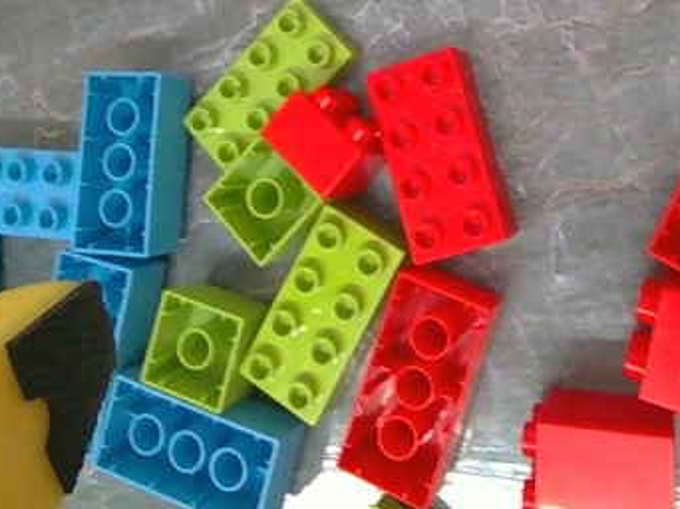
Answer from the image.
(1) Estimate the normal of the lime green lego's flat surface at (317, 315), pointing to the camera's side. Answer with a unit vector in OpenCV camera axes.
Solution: x=-0.42, y=0.13, z=-0.90
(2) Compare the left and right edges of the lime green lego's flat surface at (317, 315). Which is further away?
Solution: the left edge
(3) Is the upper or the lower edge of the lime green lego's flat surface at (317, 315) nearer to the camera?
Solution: the upper edge
